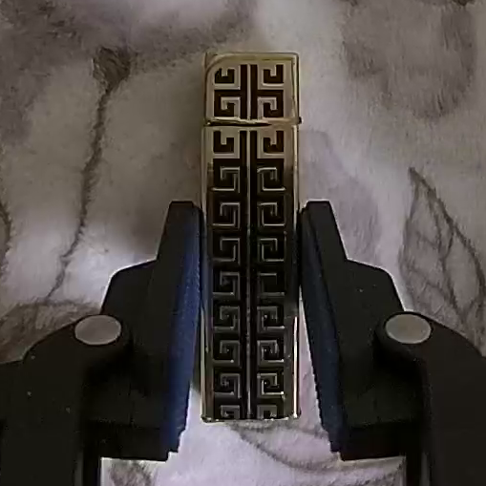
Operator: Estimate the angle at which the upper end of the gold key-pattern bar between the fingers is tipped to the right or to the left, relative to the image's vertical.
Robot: 0 deg
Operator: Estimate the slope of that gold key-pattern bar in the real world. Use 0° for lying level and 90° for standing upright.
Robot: 6 deg
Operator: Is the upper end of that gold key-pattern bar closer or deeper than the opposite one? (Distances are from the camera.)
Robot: Closer
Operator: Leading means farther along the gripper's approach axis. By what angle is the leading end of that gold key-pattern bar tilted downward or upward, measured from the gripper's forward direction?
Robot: Up by 68 deg
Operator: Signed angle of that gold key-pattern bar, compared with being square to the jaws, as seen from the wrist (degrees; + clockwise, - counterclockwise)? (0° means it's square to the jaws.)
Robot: 0
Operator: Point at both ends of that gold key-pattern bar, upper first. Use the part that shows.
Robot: x=249, y=53 and x=248, y=419
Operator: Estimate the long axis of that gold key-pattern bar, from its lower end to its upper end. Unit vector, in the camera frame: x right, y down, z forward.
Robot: (0.00, -0.98, -0.18)
